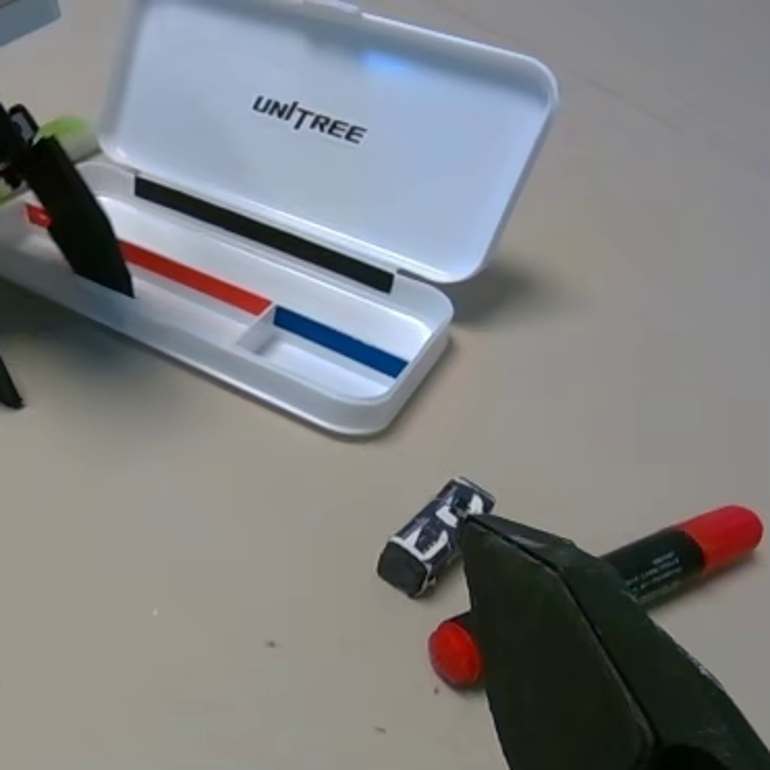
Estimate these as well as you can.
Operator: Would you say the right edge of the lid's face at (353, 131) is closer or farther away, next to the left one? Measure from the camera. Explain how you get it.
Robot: Normal (right, down, forward): x=-0.28, y=0.09, z=-0.96
Result: Closer
